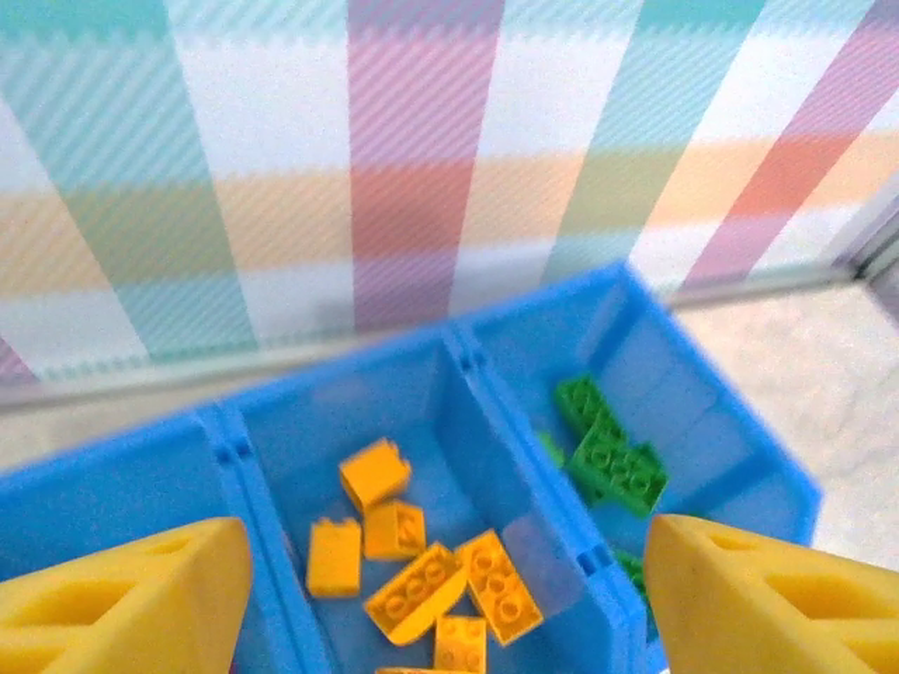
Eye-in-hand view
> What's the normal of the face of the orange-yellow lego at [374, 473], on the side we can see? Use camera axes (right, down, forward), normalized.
(0.15, -0.54, -0.83)
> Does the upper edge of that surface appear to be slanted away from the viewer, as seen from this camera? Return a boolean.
true
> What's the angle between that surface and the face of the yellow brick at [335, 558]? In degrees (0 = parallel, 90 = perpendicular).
3°
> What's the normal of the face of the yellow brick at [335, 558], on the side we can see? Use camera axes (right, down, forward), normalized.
(0.12, -0.57, -0.81)
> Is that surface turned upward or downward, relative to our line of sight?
upward
